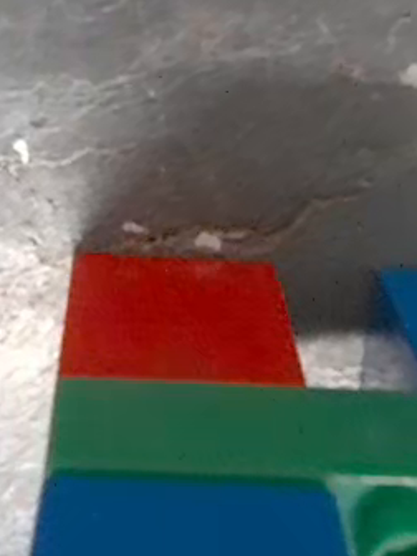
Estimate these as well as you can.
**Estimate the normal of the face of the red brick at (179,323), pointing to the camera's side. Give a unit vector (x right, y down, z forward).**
x=0.06, y=-0.91, z=-0.41

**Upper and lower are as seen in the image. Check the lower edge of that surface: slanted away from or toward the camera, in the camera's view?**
toward

